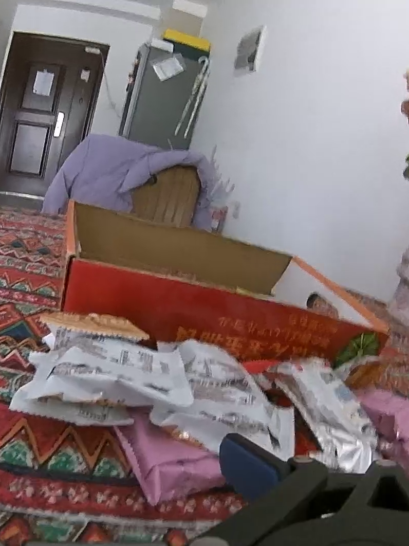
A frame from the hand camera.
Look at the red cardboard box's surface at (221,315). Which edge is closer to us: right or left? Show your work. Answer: Normal (right, down, forward): (0.29, 0.40, -0.87)
Result: Left.
